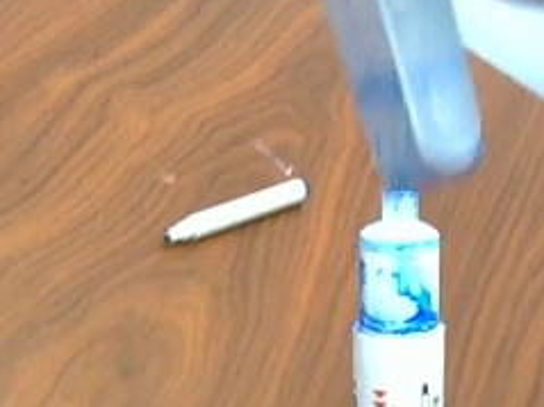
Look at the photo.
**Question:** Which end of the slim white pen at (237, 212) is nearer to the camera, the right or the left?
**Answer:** The left end

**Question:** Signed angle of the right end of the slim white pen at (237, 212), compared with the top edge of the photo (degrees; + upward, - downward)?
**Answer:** 19

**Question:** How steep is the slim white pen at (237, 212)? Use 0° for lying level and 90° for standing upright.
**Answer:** 1 degree

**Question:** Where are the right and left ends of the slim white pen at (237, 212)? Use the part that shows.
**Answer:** (308, 188) and (165, 238)

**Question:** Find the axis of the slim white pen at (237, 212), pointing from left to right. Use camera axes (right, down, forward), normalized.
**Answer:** x=0.69, y=-0.25, z=0.67

